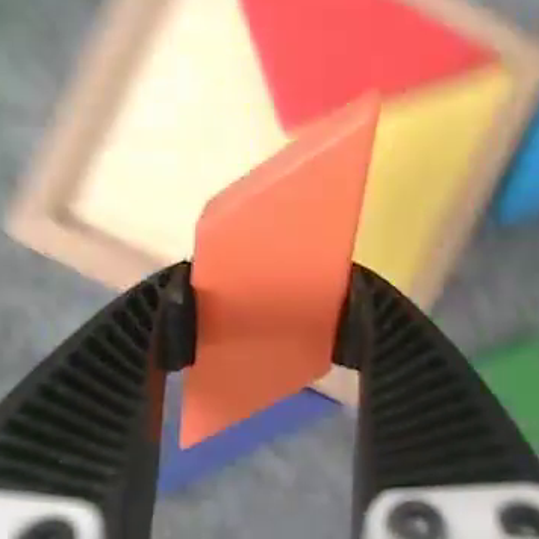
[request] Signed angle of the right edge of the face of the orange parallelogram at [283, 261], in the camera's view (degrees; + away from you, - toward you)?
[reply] 4
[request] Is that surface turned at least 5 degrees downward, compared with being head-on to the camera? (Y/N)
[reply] Y
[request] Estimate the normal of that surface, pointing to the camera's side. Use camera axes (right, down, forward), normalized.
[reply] (0.04, 0.50, -0.86)
